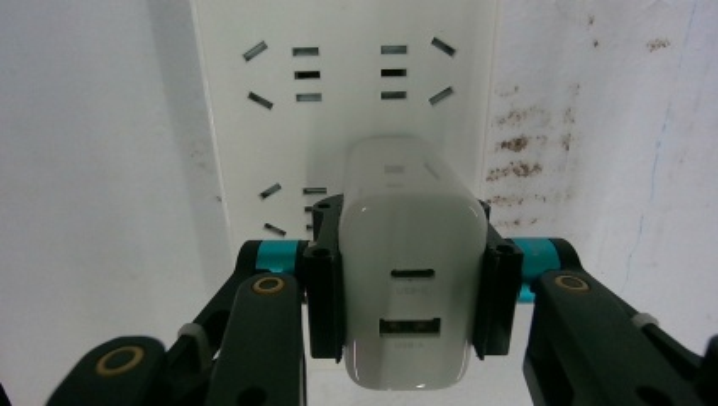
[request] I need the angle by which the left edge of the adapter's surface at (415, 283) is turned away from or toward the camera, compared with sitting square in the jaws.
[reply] toward the camera by 1°
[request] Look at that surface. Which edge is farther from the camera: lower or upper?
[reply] the lower edge
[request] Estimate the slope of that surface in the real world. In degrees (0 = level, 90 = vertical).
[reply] 1°
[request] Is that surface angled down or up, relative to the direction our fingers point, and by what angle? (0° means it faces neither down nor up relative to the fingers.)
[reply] down by 1°
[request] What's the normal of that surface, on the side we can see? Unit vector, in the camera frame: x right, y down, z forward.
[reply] x=0.02, y=0.33, z=-0.94
